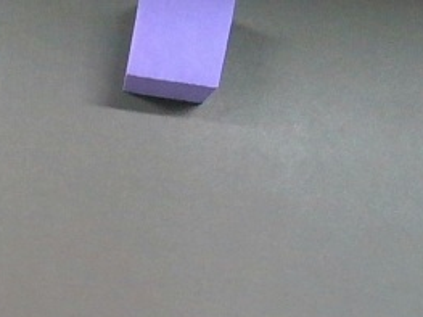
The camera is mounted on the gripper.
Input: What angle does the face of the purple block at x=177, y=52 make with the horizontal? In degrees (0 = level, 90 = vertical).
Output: 9 deg.
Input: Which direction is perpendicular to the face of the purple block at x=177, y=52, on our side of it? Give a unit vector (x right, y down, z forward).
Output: x=0.04, y=-0.01, z=-1.00
